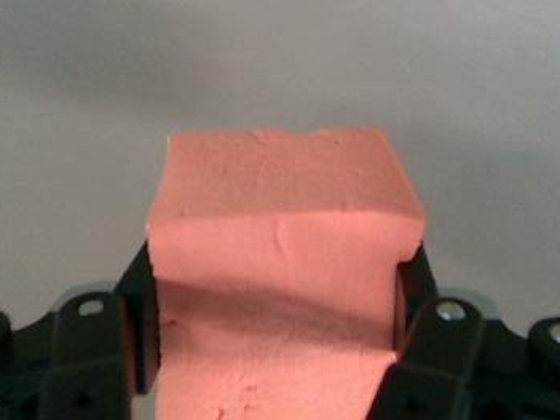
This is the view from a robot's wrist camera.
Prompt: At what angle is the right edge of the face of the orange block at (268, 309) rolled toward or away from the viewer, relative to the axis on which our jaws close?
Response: 6° away.

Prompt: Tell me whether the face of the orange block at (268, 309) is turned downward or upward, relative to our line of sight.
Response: Down.

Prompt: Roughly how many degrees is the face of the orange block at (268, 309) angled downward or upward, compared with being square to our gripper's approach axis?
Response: 6° down.

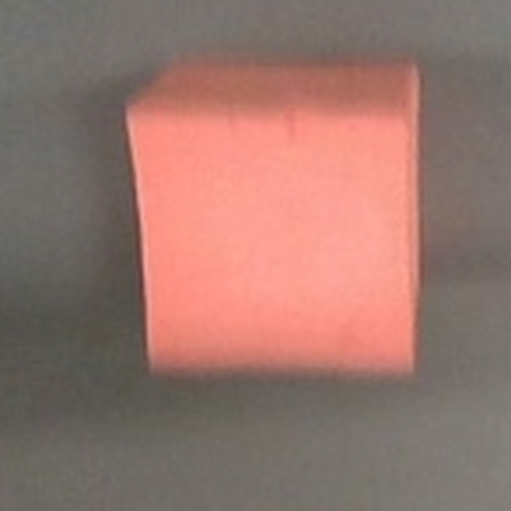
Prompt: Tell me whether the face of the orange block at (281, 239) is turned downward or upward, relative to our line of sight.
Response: Down.

